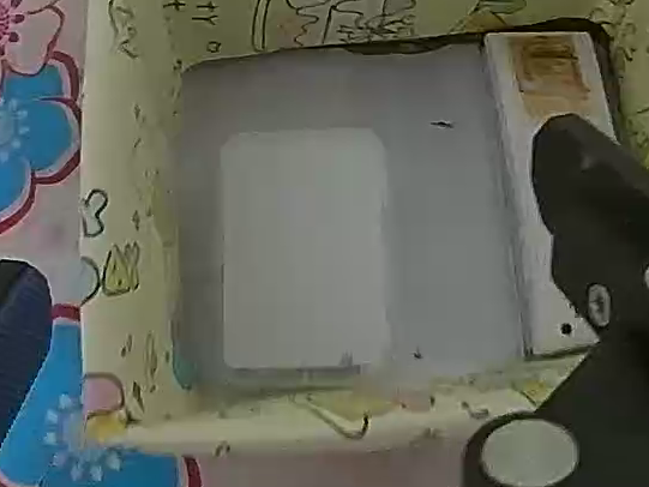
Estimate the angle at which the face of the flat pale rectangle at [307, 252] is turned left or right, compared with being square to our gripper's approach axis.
Left by 4 deg.
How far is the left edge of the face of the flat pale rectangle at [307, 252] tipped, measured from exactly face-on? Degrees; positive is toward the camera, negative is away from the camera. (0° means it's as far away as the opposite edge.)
-3
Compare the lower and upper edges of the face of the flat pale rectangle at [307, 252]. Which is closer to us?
Lower.
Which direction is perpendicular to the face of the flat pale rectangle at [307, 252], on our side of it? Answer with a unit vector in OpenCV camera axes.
x=-0.04, y=-0.24, z=-0.97
